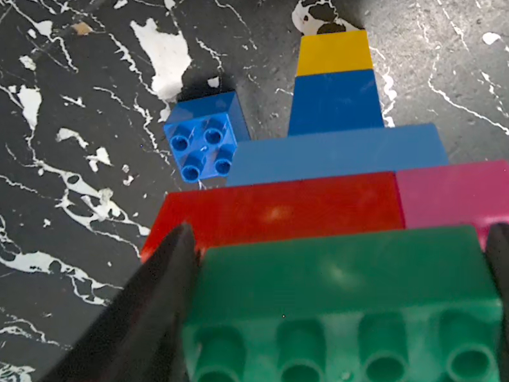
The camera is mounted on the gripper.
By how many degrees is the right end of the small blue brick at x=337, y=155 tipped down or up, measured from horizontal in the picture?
6° up.
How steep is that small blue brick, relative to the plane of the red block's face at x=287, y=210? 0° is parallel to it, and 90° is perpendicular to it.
1°.
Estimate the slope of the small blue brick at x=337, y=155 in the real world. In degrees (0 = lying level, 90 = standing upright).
5°.
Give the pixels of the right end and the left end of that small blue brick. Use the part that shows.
x=445, y=143 and x=227, y=166
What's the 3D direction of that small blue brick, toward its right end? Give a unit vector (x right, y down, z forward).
x=0.99, y=-0.06, z=-0.13
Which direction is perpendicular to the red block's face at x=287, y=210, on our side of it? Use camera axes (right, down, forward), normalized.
x=-0.15, y=-0.72, z=-0.68
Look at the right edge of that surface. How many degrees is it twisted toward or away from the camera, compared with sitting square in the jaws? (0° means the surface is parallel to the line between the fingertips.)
2° toward the camera.
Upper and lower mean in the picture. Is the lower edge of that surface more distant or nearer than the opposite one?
Nearer.
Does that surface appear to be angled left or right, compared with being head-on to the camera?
Left.
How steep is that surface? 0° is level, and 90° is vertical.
86°.
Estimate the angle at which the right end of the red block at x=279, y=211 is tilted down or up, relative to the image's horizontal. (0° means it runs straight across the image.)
4° up.
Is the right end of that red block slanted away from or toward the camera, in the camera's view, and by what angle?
8° toward the camera.
